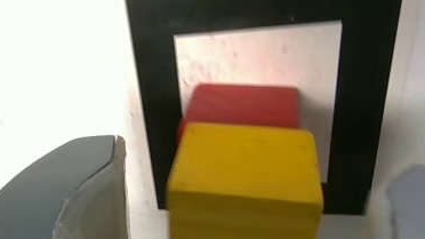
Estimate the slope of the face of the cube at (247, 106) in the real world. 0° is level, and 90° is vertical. 89 degrees
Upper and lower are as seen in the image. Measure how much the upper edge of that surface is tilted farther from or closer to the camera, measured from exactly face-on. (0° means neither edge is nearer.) farther by 65 degrees
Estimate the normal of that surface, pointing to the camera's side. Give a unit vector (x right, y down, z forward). x=0.03, y=-0.90, z=-0.44
